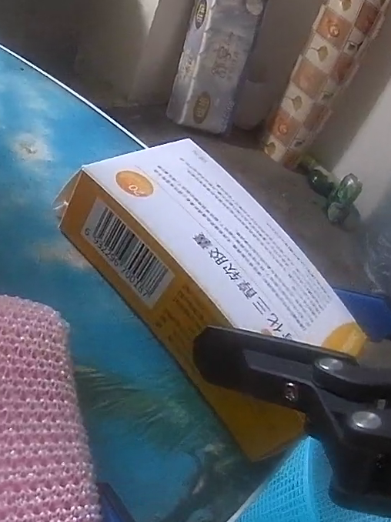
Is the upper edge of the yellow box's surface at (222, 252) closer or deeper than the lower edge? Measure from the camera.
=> Deeper.
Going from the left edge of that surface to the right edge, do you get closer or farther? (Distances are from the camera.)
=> Farther.
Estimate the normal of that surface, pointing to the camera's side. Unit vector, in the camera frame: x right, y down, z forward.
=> [0.42, -0.64, -0.65]
